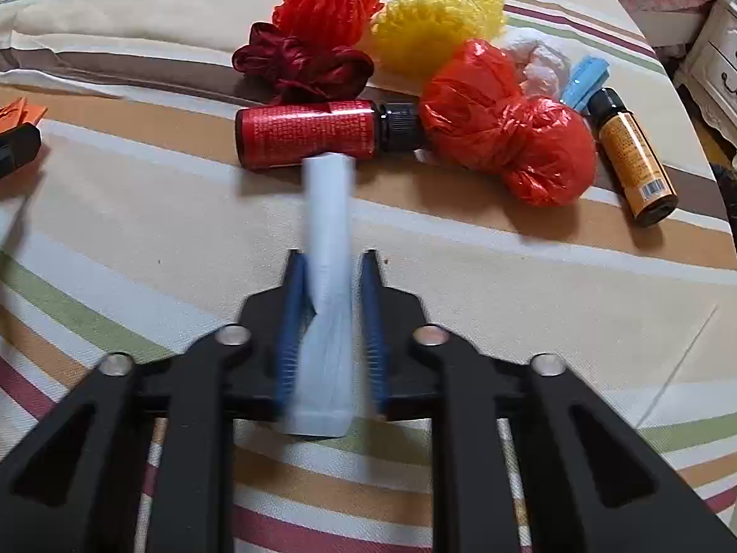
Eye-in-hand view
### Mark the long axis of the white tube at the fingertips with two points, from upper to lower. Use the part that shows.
[329, 153] and [327, 436]

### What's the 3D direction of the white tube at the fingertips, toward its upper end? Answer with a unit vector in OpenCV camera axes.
(-0.03, -0.96, 0.27)

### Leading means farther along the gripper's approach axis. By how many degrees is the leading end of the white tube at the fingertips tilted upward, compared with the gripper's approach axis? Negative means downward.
43

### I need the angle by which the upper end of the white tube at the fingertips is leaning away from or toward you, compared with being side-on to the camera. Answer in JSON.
{"direction": "away", "degrees": 14}

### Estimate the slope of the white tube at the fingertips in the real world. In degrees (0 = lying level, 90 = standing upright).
5 degrees.

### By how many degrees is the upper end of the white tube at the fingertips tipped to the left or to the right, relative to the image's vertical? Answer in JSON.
{"direction": "none", "degrees": 0}

